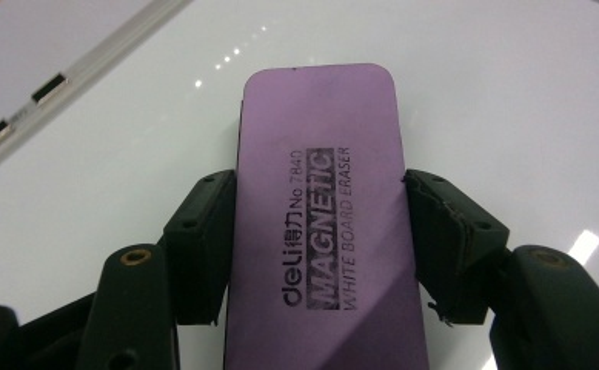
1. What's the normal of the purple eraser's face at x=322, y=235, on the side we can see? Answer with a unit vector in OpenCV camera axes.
x=-0.04, y=-0.36, z=-0.93
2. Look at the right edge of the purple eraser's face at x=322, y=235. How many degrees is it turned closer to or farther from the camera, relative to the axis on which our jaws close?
closer to the camera by 4 deg
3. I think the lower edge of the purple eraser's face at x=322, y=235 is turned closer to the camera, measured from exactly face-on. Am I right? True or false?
true
